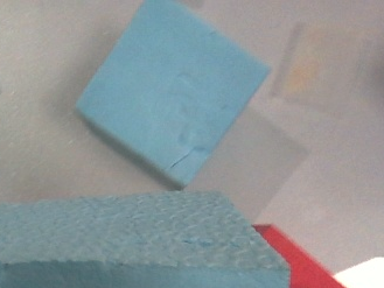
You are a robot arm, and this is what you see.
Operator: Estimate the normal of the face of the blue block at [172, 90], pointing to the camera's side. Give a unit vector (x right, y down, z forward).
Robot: x=0.08, y=-0.20, z=-0.98
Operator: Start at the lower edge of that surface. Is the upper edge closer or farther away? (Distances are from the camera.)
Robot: farther away
